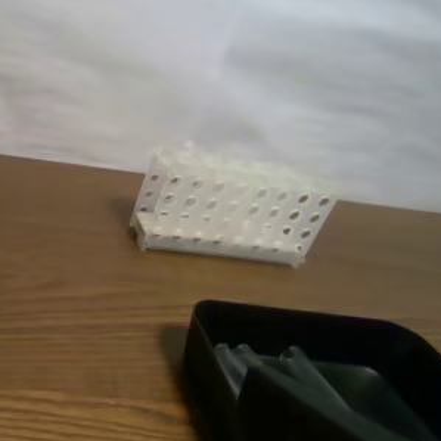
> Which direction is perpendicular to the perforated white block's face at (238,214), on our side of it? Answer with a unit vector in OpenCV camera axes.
x=0.35, y=0.47, z=-0.81
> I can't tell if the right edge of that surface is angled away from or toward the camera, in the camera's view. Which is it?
Away
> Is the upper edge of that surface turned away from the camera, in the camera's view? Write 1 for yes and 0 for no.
0
